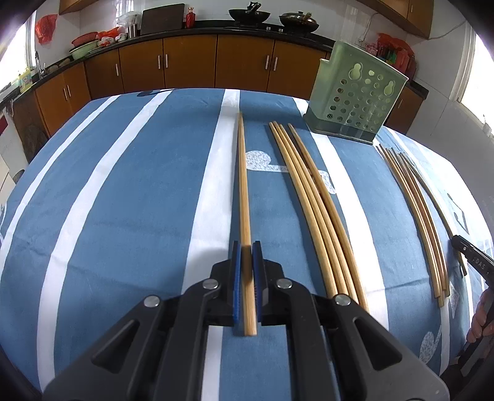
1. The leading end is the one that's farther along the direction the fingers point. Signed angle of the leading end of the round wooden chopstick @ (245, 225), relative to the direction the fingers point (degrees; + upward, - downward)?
35
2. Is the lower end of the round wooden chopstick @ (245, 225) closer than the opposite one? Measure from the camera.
Yes.
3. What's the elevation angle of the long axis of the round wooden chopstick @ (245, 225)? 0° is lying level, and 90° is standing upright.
2°.
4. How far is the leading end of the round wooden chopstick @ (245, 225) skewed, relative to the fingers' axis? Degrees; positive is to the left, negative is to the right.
3
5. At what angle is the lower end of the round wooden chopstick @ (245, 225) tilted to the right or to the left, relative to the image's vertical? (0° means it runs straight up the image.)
To the right by 3°.
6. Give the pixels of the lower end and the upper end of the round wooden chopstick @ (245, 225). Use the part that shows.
(250, 335) and (239, 113)
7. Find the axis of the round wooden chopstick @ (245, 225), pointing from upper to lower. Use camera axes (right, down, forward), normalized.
(0.05, 0.77, -0.64)
